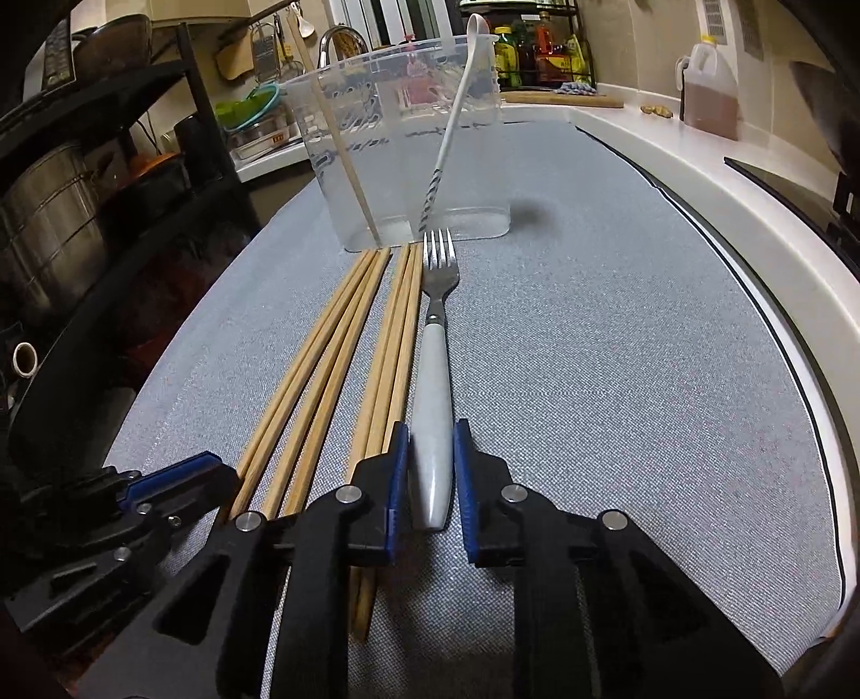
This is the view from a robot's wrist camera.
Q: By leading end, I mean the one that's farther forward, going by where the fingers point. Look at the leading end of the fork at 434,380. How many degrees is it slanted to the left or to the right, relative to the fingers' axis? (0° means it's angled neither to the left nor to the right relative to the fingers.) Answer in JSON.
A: {"direction": "right", "degrees": 3}
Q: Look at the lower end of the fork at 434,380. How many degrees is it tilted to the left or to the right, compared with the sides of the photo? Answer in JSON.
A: {"direction": "left", "degrees": 2}
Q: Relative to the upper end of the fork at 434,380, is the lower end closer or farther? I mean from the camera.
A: closer
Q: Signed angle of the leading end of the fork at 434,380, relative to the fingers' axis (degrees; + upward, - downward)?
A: 30
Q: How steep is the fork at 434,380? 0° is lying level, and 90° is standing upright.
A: 3°
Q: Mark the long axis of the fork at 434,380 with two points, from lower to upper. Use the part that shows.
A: 428,530 and 440,229
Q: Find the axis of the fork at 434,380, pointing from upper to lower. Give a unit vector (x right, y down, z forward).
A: [-0.04, 0.70, -0.72]
